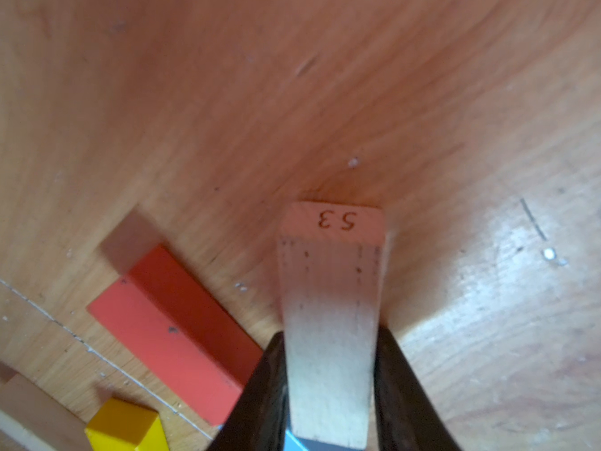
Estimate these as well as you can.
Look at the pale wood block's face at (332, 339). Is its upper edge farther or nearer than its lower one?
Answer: nearer
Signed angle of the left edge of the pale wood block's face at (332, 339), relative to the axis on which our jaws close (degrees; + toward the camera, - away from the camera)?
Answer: -10
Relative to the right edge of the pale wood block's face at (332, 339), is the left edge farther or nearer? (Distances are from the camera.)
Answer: farther
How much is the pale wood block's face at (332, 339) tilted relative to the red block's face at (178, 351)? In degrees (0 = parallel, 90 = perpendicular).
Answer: 2°
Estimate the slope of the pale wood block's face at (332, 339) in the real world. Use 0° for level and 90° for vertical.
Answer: 3°
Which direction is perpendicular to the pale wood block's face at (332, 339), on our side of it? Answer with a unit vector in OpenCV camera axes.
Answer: (-0.27, 0.53, -0.81)
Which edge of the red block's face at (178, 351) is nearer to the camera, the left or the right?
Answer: right
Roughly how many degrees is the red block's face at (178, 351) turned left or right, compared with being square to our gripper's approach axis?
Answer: left by 12°
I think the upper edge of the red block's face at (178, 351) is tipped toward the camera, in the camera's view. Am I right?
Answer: yes
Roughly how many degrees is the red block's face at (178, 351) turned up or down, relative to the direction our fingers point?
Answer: up by 3°
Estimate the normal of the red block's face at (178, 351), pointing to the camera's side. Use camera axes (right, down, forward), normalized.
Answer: (-0.31, 0.52, -0.80)
